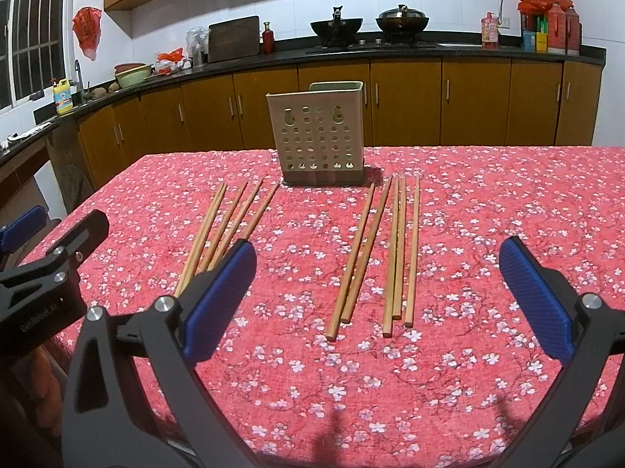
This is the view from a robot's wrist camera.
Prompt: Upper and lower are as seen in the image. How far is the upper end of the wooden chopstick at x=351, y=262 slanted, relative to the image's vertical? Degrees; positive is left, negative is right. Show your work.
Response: Ends: upper x=373, y=183; lower x=329, y=340
Result: -16

